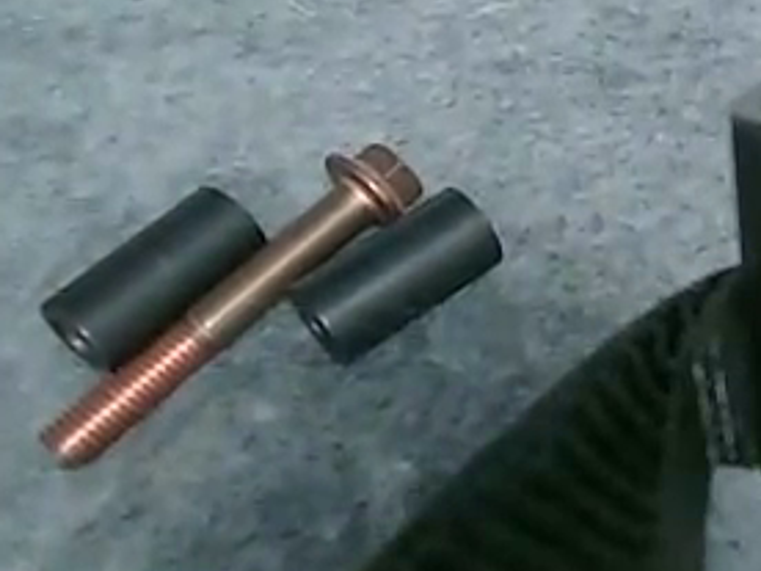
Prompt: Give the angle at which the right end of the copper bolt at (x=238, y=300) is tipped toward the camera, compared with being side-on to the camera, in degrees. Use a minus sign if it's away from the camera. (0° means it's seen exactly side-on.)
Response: -7

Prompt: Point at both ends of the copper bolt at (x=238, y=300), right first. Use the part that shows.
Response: (x=400, y=160) and (x=57, y=460)

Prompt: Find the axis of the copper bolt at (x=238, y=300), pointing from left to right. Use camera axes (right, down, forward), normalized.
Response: x=0.70, y=-0.69, z=0.18

